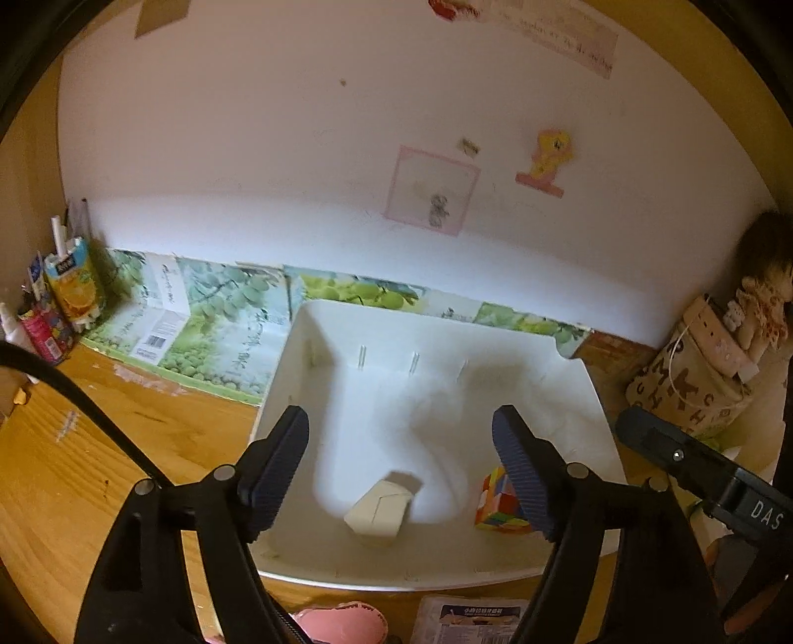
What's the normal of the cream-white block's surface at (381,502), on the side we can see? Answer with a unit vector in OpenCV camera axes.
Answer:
x=0.08, y=-0.84, z=-0.54
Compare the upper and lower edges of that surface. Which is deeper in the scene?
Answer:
The upper edge.
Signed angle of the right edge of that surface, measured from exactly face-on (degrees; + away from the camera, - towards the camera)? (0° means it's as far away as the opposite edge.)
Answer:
2
